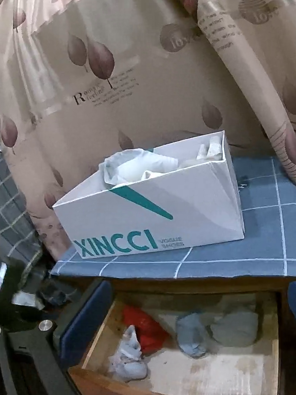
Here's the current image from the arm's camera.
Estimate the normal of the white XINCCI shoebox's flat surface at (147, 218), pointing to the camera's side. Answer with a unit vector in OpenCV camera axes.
(-0.31, 0.48, -0.82)
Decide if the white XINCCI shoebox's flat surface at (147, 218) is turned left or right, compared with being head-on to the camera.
left
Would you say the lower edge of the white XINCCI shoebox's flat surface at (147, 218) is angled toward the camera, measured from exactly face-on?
no
